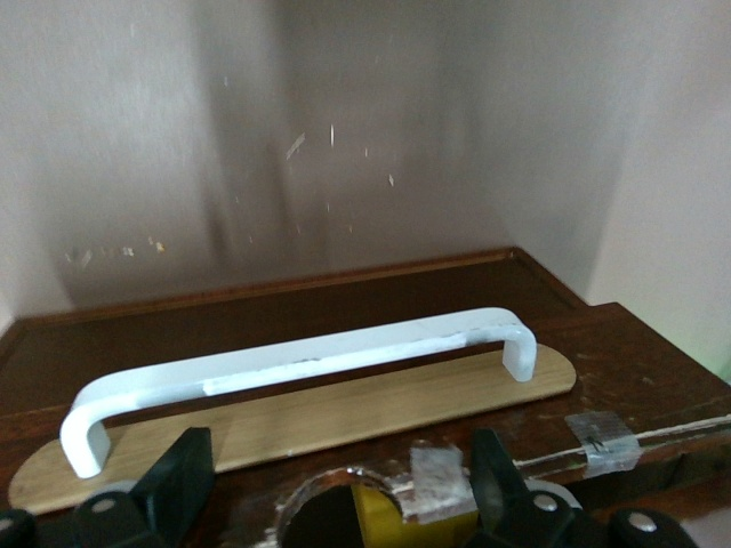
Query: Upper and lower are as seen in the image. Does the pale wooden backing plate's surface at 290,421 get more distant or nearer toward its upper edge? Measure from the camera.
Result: More distant
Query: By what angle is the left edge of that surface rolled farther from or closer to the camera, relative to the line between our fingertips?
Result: 0 degrees
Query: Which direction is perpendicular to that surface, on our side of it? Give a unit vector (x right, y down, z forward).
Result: x=-0.02, y=-0.84, z=-0.53
